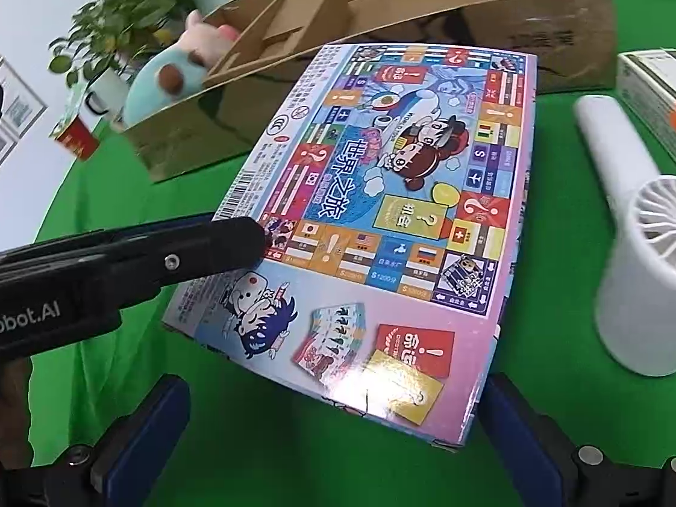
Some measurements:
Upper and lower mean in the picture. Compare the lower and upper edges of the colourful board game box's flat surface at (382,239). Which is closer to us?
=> Lower.
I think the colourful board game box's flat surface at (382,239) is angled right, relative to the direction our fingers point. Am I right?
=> Nope.
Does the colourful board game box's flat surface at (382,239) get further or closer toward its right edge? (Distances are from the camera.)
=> Closer.
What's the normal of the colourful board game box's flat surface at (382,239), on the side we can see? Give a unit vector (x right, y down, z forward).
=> (-0.30, -0.44, -0.85)
